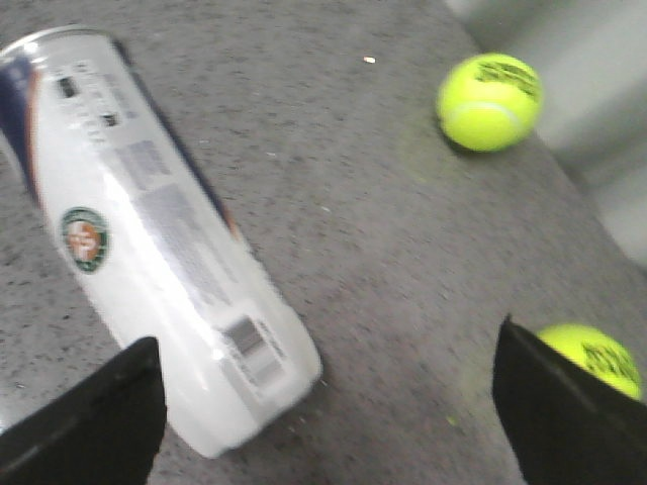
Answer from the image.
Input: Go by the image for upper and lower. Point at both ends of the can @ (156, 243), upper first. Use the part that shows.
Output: (22, 38) and (272, 422)
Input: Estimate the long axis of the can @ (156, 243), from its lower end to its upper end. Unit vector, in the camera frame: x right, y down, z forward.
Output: [-0.56, -0.82, 0.07]
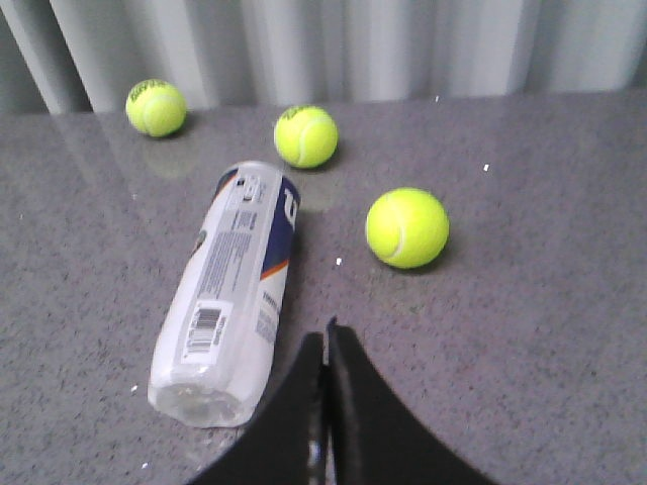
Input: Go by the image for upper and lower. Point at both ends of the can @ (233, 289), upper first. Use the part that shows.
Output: (263, 162) and (199, 427)
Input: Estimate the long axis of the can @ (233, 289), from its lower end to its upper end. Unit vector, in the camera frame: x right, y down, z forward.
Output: [0.05, -0.71, 0.71]
